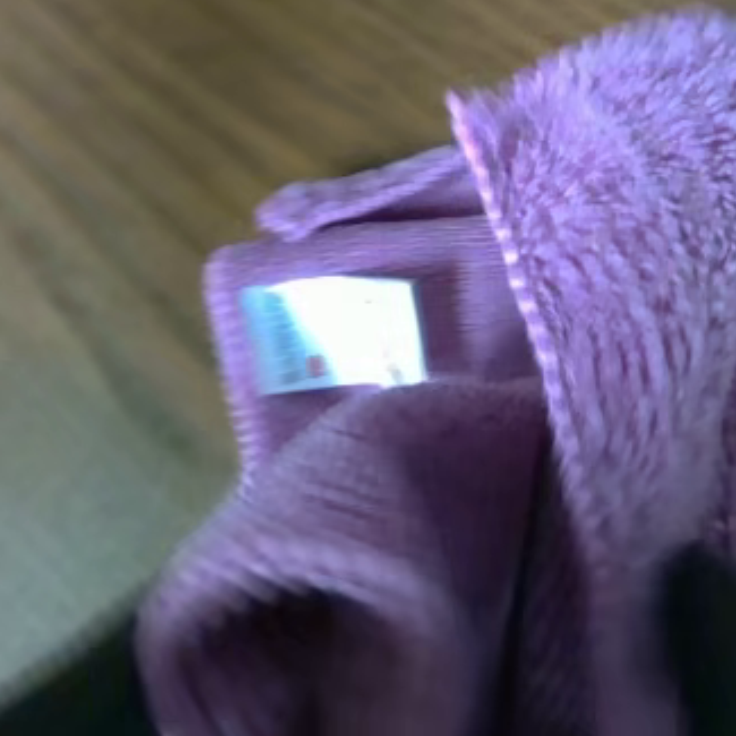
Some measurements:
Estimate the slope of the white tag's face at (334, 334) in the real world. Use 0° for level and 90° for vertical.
6 degrees

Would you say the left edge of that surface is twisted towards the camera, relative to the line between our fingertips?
no

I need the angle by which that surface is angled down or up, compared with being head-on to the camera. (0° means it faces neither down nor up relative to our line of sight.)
0 degrees

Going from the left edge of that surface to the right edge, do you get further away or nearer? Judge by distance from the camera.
nearer

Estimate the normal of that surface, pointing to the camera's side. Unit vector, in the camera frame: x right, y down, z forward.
[-0.34, 0.04, -0.94]

